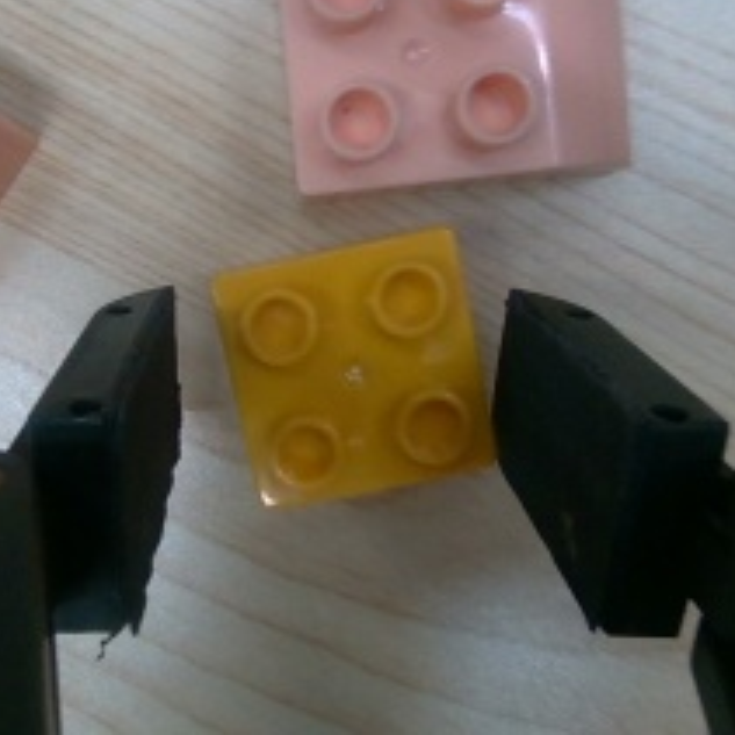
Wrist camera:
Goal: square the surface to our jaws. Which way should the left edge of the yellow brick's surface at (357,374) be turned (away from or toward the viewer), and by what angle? Turn it 1 deg toward the viewer.
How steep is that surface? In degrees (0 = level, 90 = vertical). 1 deg.
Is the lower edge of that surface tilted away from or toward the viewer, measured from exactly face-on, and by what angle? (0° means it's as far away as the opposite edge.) 9 deg away.
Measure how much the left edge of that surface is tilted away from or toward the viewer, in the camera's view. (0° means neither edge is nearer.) 6 deg toward.
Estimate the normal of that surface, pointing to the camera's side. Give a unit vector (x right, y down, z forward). [0.12, 0.15, -0.98]
